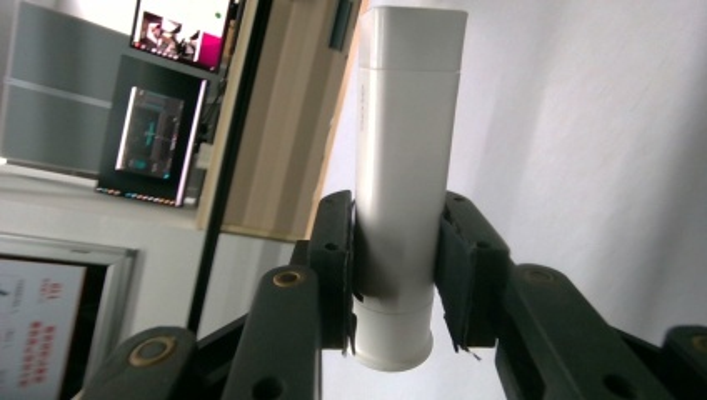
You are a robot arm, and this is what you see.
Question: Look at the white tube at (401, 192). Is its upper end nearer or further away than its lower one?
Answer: nearer

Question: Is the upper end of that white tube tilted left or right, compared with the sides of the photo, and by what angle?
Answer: right by 6 deg

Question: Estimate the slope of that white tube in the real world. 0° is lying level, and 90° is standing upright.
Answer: 14 deg

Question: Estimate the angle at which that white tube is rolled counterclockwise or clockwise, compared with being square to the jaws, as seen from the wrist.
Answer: clockwise by 3 deg

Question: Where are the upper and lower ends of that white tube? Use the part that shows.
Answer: (419, 8) and (384, 370)

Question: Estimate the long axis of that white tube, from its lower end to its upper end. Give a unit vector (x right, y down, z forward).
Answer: (0.05, -0.95, -0.31)

